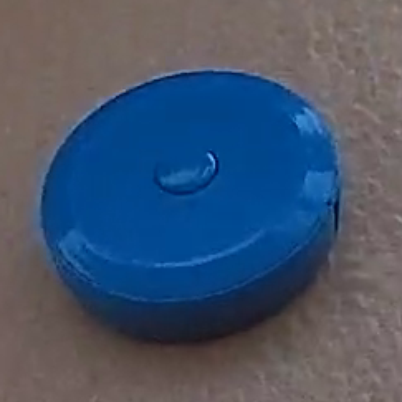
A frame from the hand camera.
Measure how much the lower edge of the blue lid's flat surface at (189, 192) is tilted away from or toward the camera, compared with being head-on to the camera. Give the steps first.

Normal (right, down, forward): [-0.13, -0.61, -0.78]
Result: 39 degrees toward the camera.

